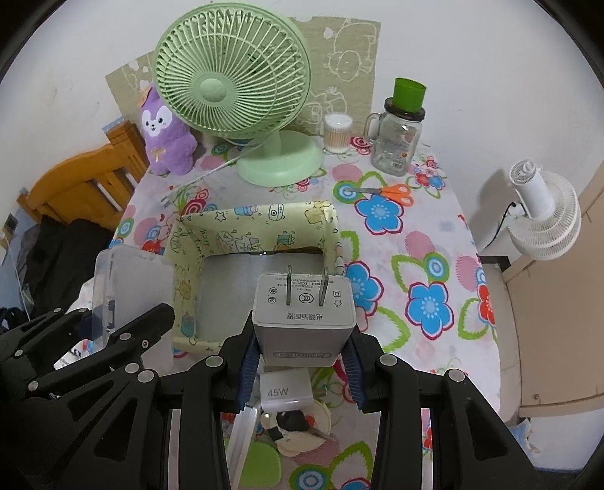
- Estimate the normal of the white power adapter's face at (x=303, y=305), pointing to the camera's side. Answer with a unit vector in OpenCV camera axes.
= [0.06, -0.67, -0.74]
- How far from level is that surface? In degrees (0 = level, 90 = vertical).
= 12°
